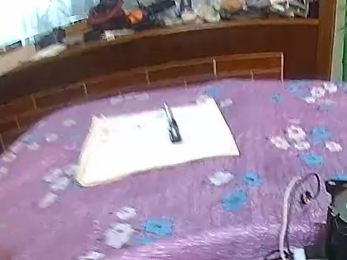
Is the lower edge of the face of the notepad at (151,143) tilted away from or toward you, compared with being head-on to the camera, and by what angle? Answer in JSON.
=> {"direction": "toward", "degrees": 67}
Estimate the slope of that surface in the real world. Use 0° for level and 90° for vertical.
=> 2°
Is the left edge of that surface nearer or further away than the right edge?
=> further away
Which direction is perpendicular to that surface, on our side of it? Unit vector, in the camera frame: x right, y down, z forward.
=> [-0.13, -0.92, -0.37]
